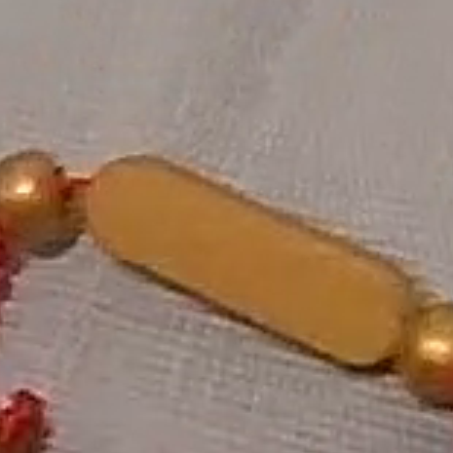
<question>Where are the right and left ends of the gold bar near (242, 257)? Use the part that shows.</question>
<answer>(404, 332) and (81, 179)</answer>
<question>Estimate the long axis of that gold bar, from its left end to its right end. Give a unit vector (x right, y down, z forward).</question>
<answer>x=0.85, y=0.40, z=-0.33</answer>
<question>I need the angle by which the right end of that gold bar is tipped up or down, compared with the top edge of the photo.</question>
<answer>Down by 25°.</answer>
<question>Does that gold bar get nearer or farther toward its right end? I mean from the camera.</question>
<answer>Nearer.</answer>
